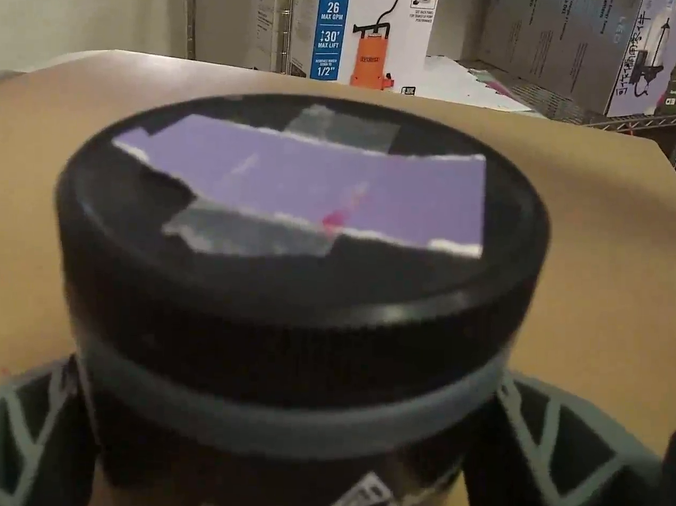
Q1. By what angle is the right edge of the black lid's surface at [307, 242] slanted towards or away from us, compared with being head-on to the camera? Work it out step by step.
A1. Normal (right, down, forward): (0.14, -0.78, -0.62)
Result: Away by 10 degrees

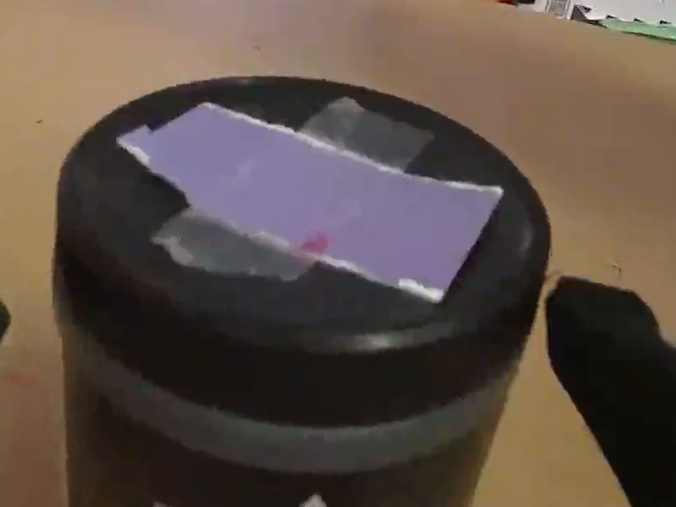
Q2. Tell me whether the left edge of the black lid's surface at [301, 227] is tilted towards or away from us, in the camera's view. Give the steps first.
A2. Normal (right, down, forward): (0.14, -0.79, -0.60)
Result: Towards

